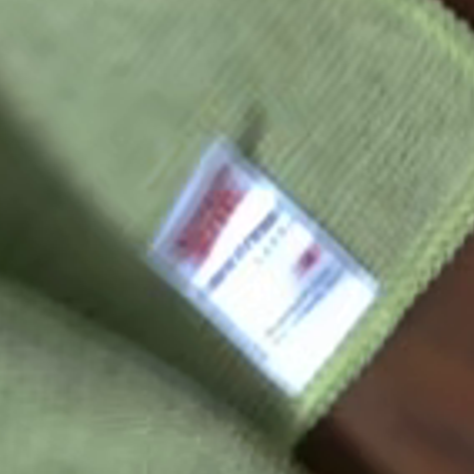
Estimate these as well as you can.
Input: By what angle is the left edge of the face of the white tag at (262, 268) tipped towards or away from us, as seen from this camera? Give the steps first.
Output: Normal (right, down, forward): [-0.21, -0.04, -0.98]
Result: away from us by 11°
